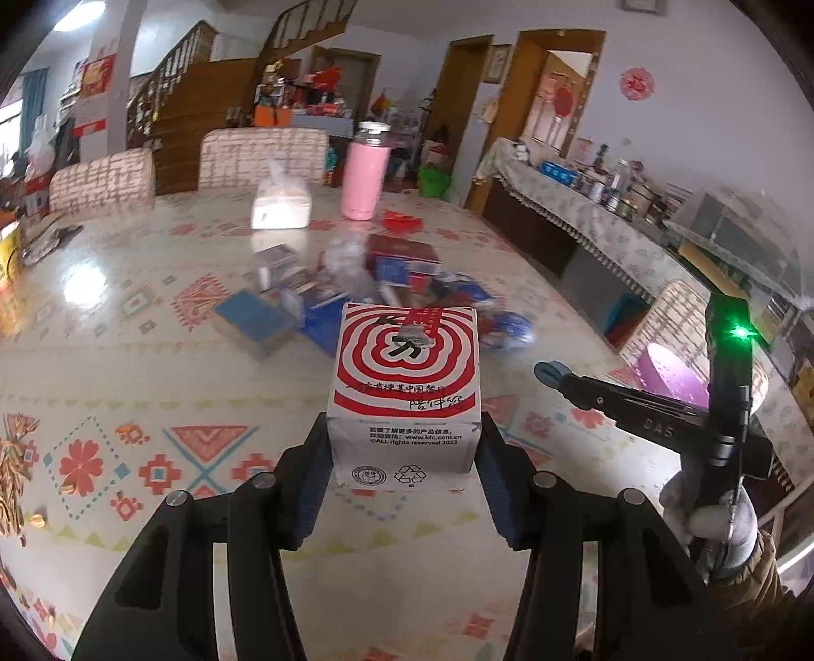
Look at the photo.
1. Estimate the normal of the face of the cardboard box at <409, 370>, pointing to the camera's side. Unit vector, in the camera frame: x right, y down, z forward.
(0.02, -0.63, -0.77)
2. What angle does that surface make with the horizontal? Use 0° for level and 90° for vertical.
16 degrees.
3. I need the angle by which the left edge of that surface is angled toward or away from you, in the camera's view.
2 degrees toward me.
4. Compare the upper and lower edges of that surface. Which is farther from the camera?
The upper edge.
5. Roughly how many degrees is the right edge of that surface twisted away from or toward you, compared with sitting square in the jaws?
0 degrees.
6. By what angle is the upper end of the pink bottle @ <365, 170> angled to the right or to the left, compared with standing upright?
1 degree to the right.
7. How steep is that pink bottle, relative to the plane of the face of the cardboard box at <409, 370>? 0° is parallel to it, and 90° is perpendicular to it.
72 degrees.
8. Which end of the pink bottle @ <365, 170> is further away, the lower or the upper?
The lower end.
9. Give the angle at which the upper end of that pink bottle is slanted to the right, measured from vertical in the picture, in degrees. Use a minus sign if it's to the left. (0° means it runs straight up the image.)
12
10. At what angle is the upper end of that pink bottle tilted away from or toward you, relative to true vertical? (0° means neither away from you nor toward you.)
3 degrees away from me.
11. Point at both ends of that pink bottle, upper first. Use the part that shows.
<376, 122> and <356, 220>
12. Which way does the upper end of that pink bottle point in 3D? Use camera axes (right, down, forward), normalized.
(0.23, -0.78, -0.58)
